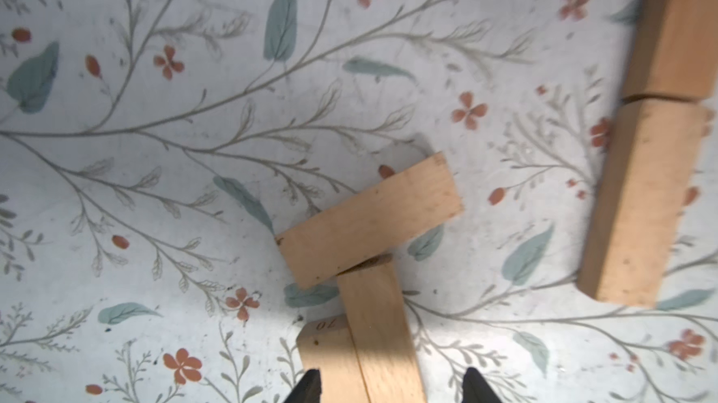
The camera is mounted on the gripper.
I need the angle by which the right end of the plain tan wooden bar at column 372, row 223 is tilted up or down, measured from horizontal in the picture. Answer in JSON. {"direction": "up", "degrees": 28}
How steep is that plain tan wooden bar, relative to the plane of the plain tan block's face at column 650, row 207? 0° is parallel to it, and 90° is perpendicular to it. 2 deg
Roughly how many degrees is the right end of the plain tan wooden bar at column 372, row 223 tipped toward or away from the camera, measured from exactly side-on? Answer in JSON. {"direction": "toward", "degrees": 10}
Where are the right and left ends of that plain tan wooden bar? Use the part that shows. column 454, row 180 and column 288, row 268
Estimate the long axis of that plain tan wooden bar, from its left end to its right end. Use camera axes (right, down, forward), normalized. [0.88, -0.45, -0.16]
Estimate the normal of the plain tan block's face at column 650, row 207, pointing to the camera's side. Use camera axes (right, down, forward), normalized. [-0.10, 0.09, -0.99]
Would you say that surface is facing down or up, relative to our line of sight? down
